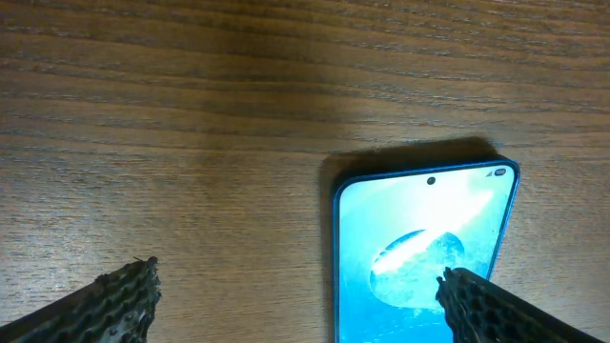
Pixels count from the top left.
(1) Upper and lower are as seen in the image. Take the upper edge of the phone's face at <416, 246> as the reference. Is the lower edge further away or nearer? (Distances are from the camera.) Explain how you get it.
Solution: Normal (right, down, forward): (0.14, 0.43, -0.89)
Result: Further away.
